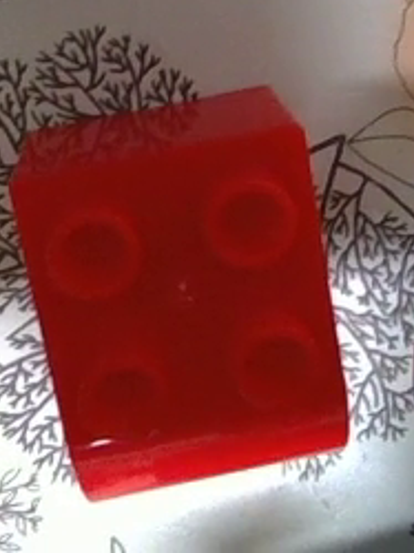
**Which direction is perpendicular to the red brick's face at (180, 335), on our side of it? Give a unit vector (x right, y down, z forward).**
(0.06, 0.34, -0.94)

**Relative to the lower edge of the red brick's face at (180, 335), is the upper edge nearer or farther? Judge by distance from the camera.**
nearer

